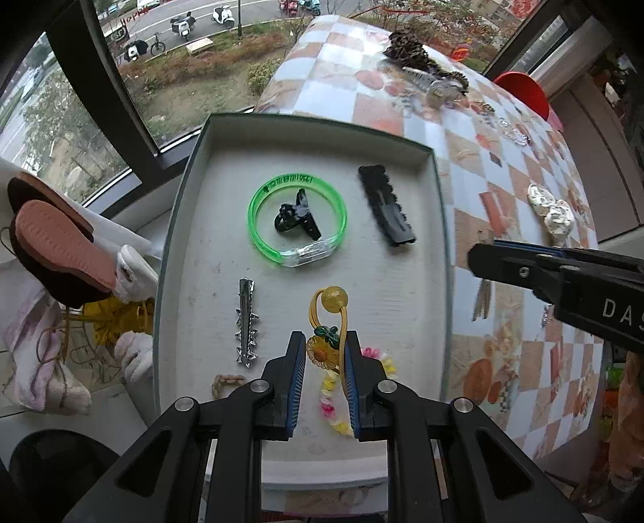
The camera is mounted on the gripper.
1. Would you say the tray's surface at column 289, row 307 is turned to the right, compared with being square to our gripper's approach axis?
yep
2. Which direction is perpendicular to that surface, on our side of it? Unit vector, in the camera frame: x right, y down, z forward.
[0.16, -0.23, -0.96]
